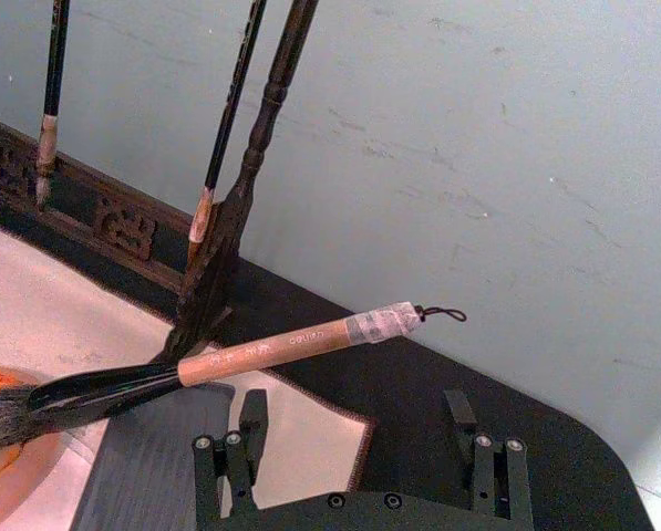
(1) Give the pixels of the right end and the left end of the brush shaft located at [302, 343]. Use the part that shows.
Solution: [419, 314] and [178, 374]
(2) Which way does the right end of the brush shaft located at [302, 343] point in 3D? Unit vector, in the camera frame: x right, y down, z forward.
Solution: [0.97, -0.25, -0.07]
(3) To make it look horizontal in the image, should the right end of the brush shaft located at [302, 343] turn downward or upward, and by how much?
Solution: turn it 14 degrees down
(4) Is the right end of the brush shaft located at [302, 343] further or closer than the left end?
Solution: closer
